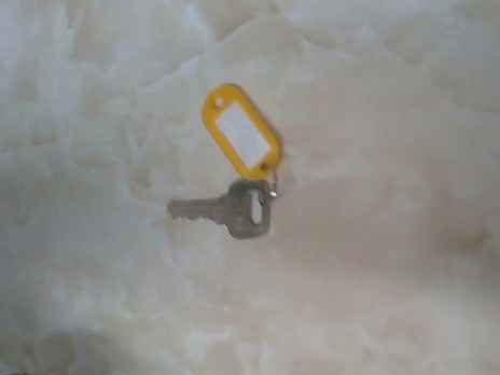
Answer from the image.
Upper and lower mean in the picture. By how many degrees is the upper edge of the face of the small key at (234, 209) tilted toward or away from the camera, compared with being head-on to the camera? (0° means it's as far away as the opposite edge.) 8° away
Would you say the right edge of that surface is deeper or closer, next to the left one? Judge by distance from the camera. Closer
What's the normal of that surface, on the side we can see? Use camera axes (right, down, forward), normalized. [-0.52, -0.16, -0.84]
